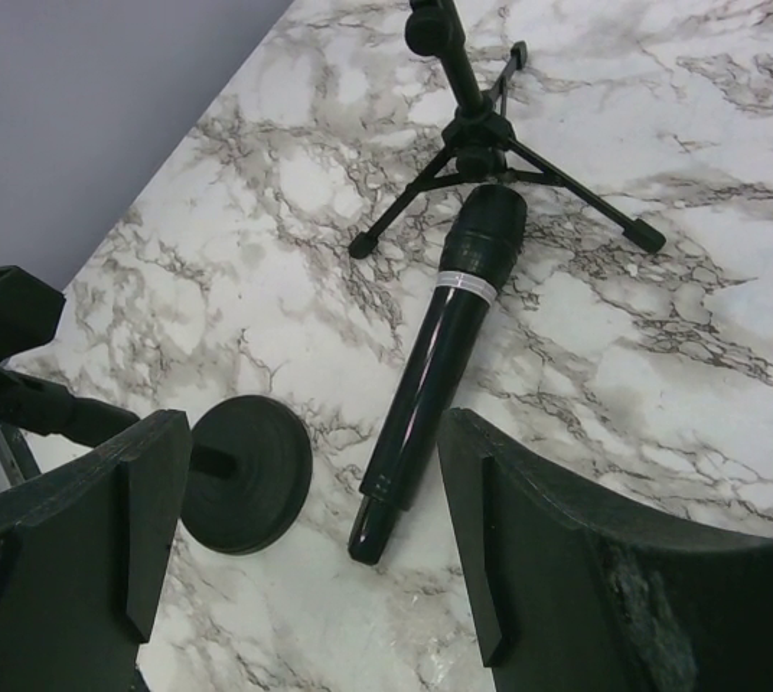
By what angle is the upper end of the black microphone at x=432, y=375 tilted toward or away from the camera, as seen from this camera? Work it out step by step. Ends: upper x=507, y=188; lower x=357, y=560
Axis, lower to upper (right, down, forward): (0.38, -0.92, 0.13)
Result: Away by 7 degrees
